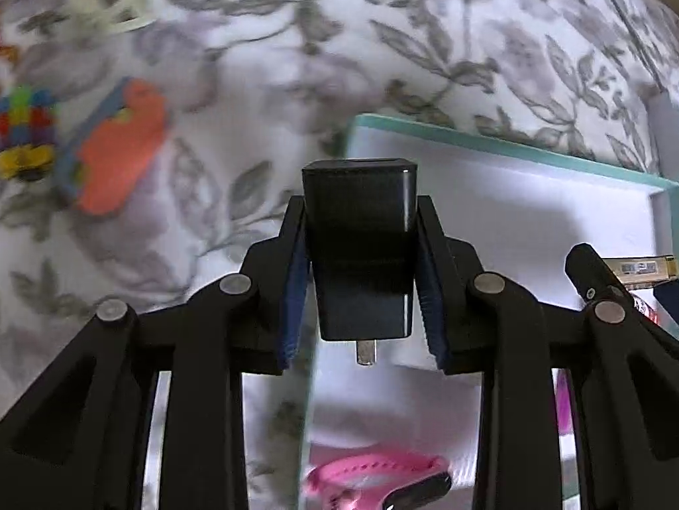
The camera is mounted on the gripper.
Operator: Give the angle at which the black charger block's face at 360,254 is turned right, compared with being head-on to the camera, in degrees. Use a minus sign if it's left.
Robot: 7
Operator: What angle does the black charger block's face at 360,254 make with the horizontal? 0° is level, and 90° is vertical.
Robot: 26°
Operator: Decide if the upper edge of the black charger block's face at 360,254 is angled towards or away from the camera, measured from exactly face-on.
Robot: Towards
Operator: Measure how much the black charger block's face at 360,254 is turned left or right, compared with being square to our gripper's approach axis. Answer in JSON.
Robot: {"direction": "right", "degrees": 5}
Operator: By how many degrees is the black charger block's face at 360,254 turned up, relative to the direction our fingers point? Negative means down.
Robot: 16
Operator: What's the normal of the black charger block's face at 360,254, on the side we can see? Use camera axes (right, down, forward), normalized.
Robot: (0.06, 0.35, -0.94)
